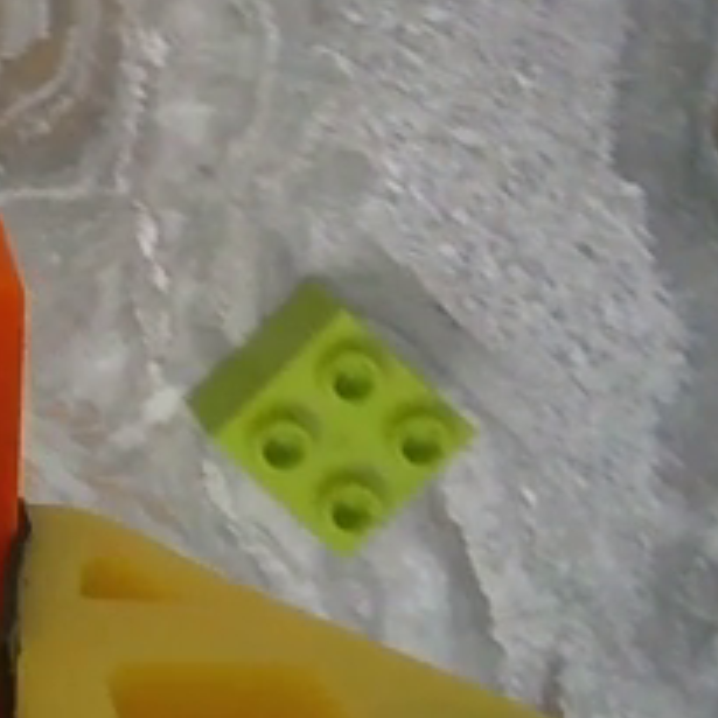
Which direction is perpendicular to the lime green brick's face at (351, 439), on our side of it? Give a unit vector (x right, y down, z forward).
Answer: [0.29, 0.28, -0.92]
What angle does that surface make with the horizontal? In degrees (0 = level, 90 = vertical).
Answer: 3 deg
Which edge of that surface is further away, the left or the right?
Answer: Right
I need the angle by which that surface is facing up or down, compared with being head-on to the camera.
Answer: 20 deg down
